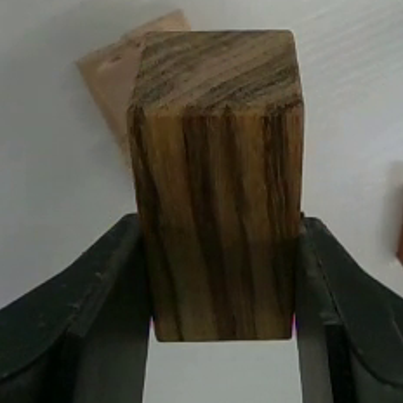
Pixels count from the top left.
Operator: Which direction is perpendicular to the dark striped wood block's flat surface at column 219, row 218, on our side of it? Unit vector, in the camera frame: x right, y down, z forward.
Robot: x=-0.06, y=0.61, z=-0.79
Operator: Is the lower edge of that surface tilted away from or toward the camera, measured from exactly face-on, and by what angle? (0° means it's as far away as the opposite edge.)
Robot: 39 deg away.
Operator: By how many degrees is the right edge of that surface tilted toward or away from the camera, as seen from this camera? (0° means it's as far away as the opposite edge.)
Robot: 3 deg toward.
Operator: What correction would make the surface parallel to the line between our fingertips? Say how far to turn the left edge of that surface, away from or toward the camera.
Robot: 0 deg.
